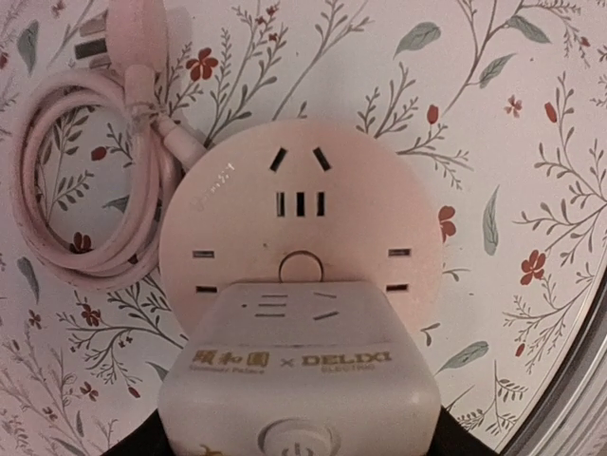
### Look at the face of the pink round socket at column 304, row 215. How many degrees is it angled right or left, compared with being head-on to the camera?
1° right

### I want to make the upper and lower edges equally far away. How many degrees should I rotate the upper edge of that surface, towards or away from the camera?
Turn it 9° away from the camera

